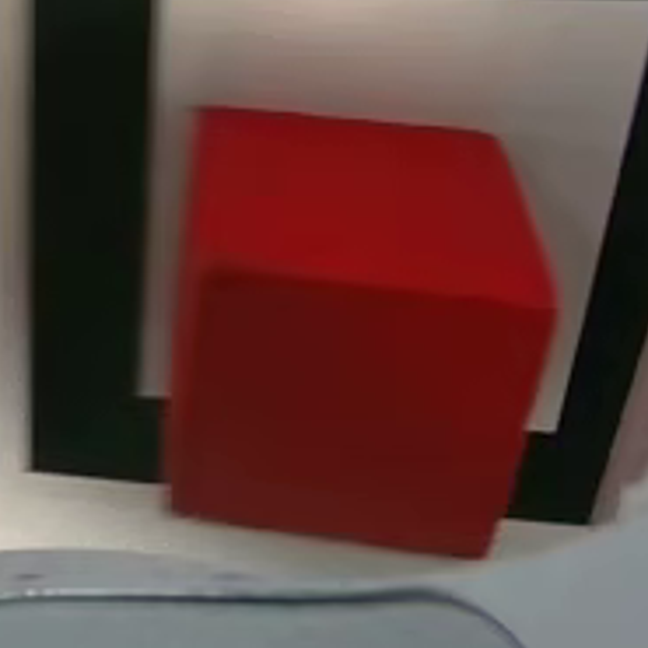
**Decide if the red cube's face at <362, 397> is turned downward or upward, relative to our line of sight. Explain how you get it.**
Normal (right, down, forward): [0.01, 0.59, -0.81]
Result: Downward.

